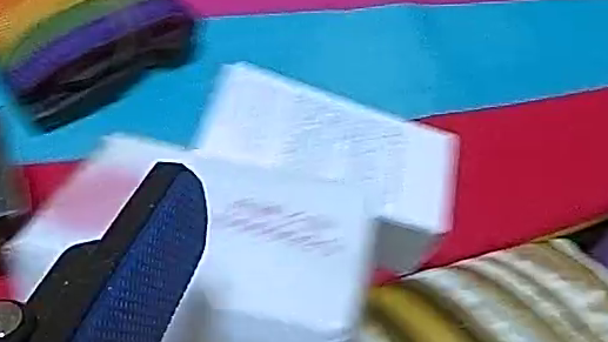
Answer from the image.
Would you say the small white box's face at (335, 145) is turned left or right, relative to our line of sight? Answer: right
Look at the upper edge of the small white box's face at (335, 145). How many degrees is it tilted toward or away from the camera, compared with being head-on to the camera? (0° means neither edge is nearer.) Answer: 34° away from the camera
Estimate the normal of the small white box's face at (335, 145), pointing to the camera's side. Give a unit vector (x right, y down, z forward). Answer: (0.23, -0.51, -0.83)
